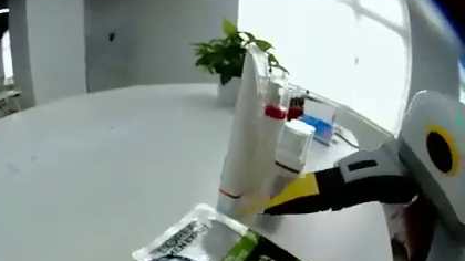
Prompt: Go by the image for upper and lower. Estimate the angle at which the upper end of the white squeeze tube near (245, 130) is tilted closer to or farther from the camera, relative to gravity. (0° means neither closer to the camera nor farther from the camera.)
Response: Closer by 2 deg.

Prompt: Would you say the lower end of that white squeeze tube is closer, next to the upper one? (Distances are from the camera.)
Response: No.

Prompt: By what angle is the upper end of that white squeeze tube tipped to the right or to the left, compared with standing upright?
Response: 0 deg.

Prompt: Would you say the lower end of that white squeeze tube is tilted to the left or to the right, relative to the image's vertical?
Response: Left.

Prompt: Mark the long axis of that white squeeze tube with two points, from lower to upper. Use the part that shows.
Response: (225, 214) and (256, 46)

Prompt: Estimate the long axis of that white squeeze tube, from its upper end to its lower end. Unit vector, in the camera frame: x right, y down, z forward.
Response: [-0.19, 0.93, 0.30]

